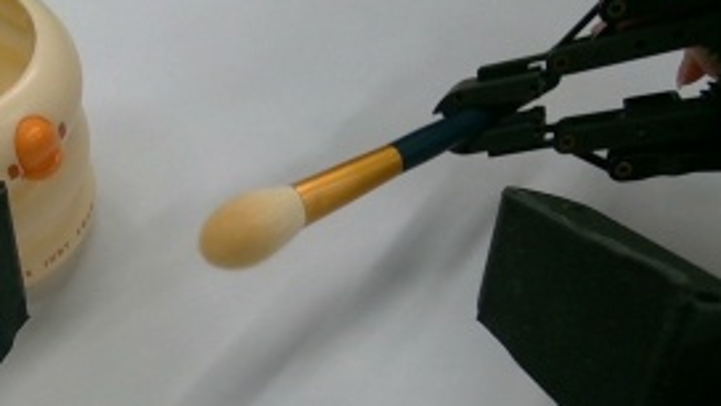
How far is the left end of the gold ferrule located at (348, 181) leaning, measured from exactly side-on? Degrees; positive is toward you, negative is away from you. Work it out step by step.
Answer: Ends: left (298, 205); right (400, 155)
Axis, right to left (right, down, forward): x=-0.70, y=0.36, z=-0.61
Result: 38
